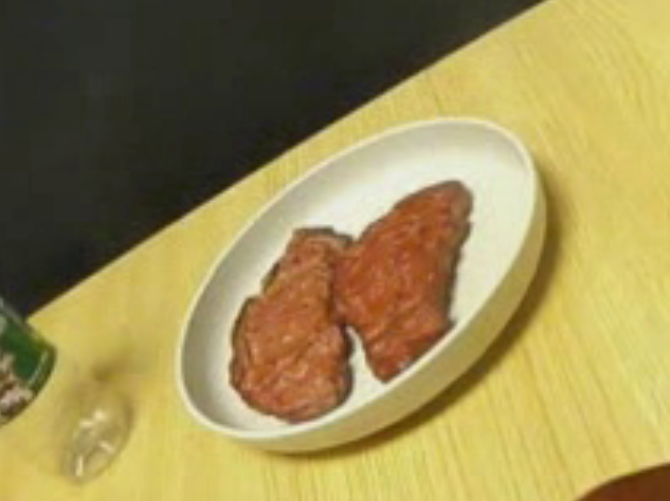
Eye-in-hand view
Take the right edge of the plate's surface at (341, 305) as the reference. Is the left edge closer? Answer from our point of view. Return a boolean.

False

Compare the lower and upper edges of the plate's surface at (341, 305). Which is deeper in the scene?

The upper edge.

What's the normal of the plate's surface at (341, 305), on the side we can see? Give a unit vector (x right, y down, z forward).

x=-0.60, y=-0.61, z=-0.52

